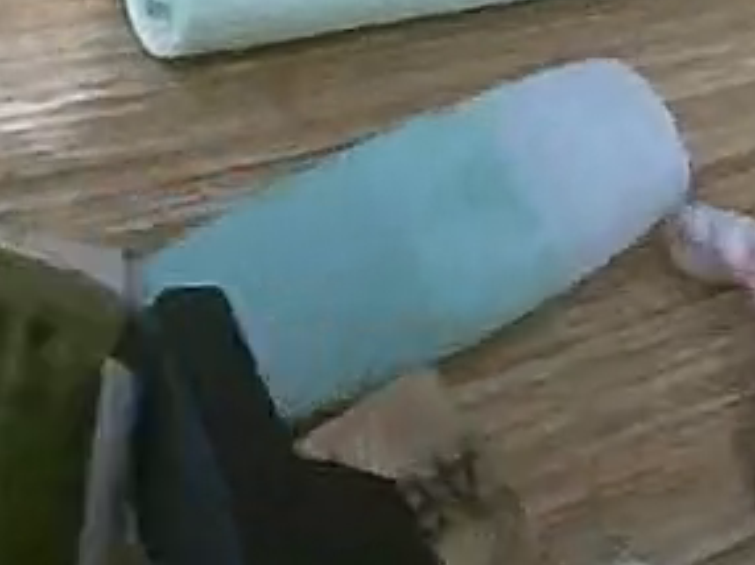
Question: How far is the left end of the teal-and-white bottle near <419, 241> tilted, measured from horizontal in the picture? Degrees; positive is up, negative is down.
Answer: -26

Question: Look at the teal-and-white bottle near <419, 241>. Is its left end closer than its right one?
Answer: yes

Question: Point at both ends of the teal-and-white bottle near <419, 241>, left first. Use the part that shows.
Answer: <162, 358> and <671, 115>

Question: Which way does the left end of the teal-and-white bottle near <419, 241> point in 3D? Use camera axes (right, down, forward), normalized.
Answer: x=-0.74, y=0.34, z=-0.57

